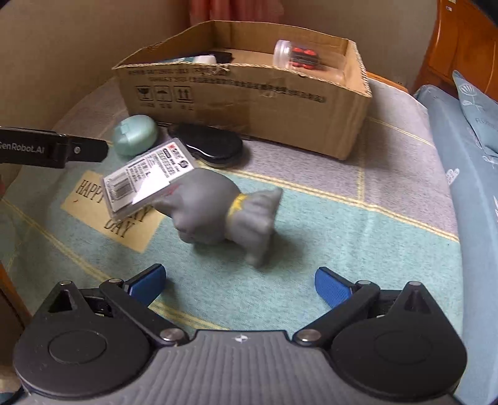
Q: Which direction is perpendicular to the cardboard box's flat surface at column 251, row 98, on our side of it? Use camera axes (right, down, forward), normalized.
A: x=-0.29, y=0.78, z=-0.55
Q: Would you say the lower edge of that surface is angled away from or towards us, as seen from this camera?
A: away
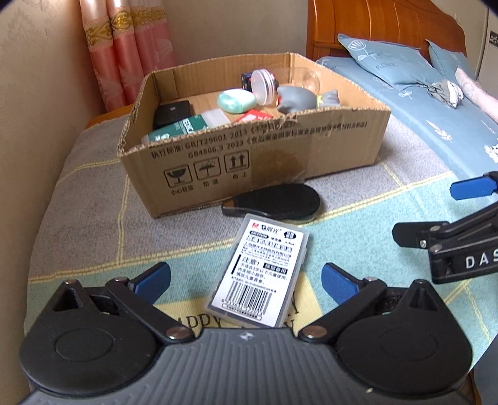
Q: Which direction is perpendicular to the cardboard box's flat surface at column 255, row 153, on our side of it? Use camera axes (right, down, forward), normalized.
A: x=0.29, y=0.71, z=-0.64
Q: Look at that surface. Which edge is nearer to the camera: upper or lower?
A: upper
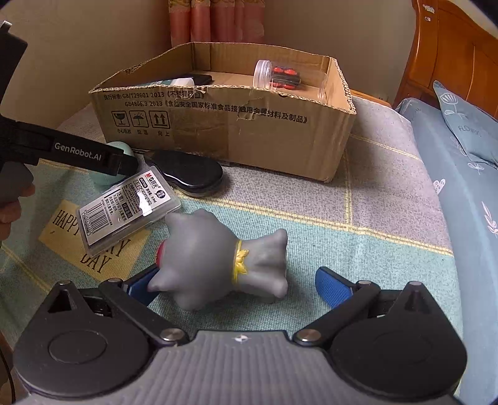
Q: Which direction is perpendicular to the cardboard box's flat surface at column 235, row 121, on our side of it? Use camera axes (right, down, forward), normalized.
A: x=-0.23, y=0.73, z=-0.65
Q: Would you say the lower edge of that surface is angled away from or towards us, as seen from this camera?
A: away
